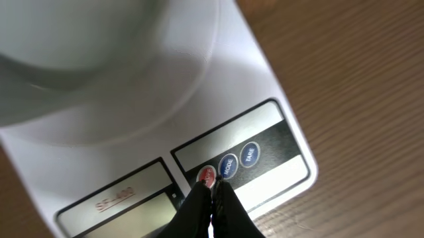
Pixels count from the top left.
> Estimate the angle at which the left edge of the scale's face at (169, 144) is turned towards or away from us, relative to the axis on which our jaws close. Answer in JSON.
{"direction": "towards", "degrees": 5}
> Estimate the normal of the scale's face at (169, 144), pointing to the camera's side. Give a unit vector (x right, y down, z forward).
[0.09, 0.06, -0.99]
